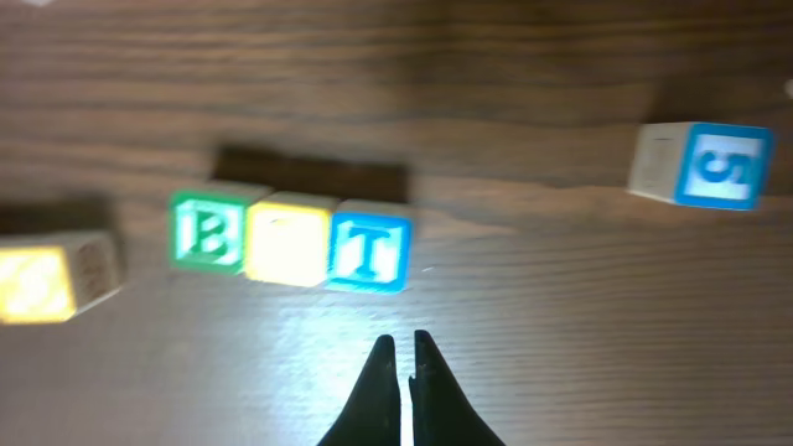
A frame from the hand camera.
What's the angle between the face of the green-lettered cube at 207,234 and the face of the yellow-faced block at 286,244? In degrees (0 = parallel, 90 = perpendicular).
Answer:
1 deg
